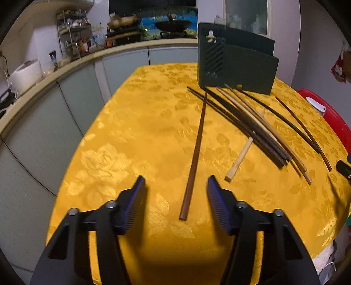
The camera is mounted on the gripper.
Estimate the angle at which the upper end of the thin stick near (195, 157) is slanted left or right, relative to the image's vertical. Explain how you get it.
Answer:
Ends: upper (205, 92); lower (182, 220)
Result: 11° right
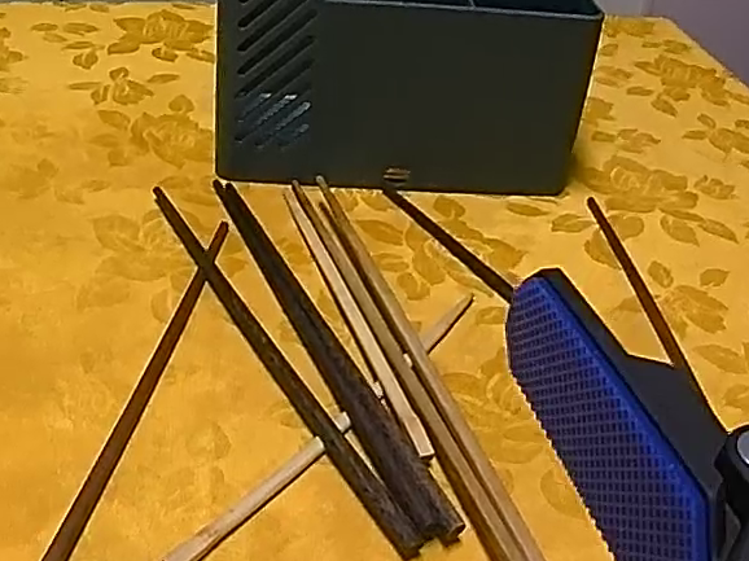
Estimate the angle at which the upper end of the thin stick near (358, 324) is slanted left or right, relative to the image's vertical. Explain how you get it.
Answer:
Ends: upper (285, 189); lower (429, 459)
Result: 28° left
